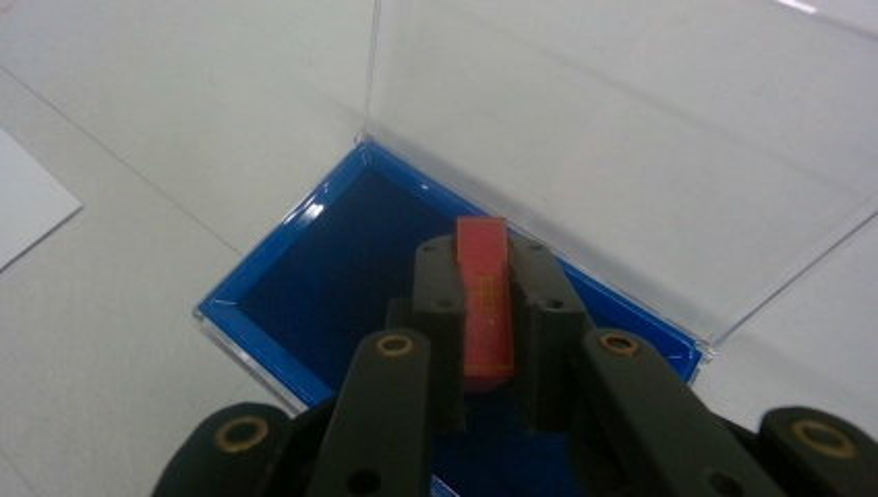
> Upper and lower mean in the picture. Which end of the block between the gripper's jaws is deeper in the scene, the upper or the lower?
upper
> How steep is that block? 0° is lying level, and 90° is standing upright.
1°
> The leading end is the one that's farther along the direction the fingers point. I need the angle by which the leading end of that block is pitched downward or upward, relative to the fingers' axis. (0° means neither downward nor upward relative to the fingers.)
48° up
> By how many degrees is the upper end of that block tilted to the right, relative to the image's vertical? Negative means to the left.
-2
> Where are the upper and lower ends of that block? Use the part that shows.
(484, 215) and (489, 390)
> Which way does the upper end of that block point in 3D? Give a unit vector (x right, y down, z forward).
x=0.01, y=-0.91, z=0.40
